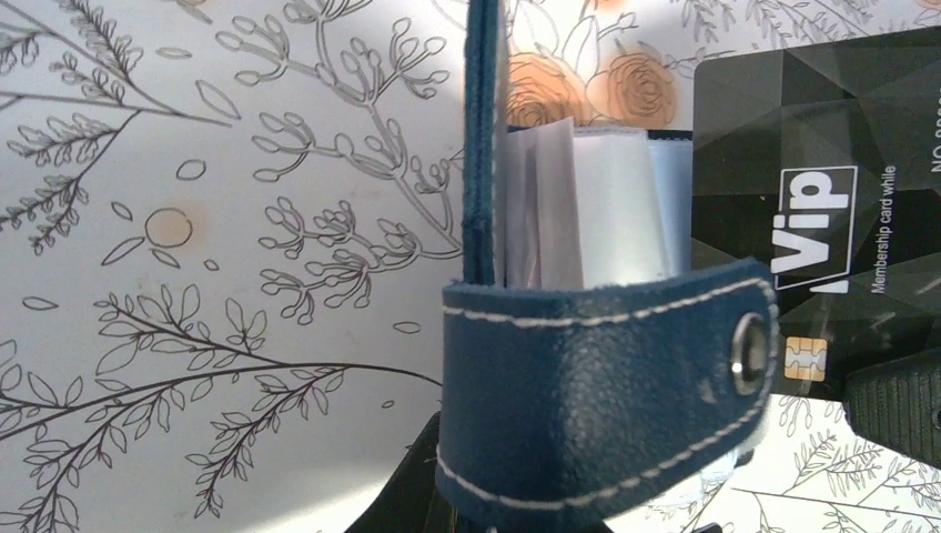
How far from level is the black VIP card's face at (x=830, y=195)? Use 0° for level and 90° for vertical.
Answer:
47°.
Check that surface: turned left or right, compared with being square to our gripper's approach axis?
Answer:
Left.
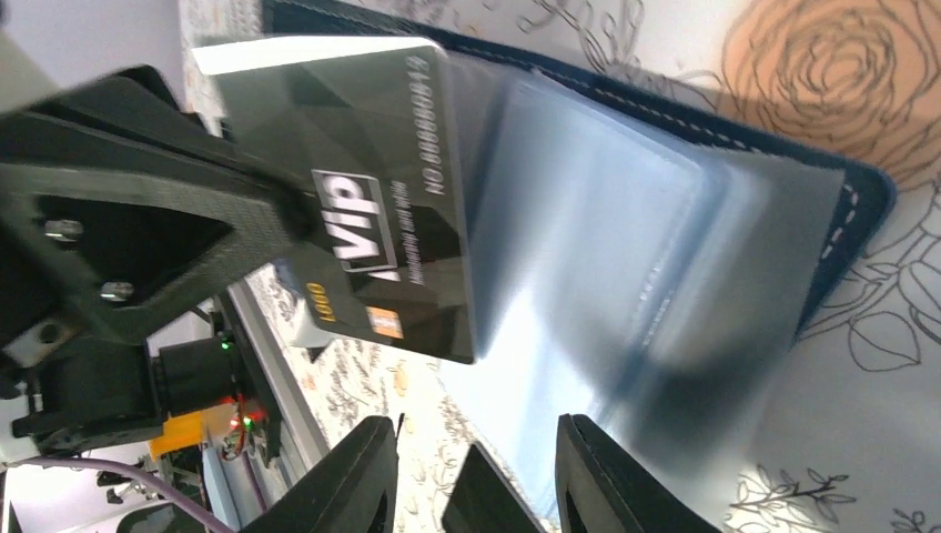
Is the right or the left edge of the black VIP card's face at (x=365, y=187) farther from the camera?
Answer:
Left.
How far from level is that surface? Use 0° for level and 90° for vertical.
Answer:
40°.
